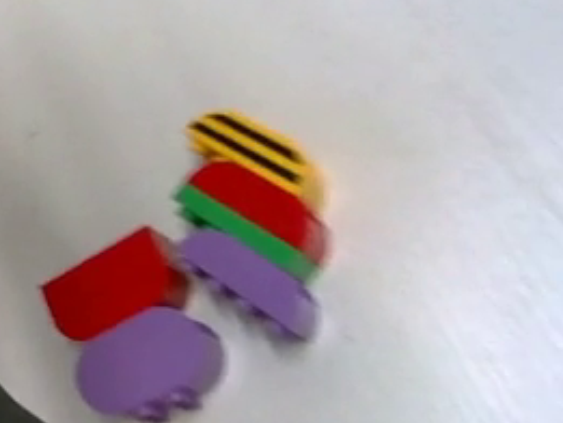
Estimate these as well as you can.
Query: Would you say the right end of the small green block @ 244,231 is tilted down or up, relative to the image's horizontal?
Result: down
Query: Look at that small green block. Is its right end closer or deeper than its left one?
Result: closer
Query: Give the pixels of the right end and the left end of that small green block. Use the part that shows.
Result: 315,271 and 176,193
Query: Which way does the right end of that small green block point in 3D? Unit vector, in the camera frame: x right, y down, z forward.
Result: (0.80, 0.46, -0.39)
